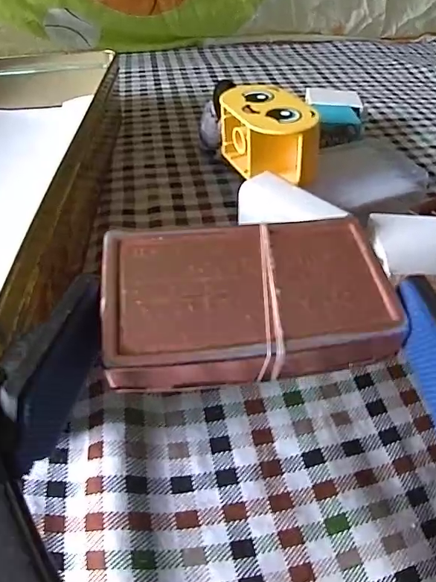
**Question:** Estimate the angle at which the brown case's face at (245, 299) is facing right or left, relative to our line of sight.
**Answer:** Right by 5°

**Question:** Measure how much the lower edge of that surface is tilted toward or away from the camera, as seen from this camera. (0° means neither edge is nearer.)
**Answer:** Toward the camera by 37°

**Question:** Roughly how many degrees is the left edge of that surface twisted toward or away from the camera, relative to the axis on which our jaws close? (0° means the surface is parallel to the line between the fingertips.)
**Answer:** Toward the camera by 4°

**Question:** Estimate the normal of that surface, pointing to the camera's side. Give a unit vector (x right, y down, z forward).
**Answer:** x=0.03, y=-0.62, z=-0.79

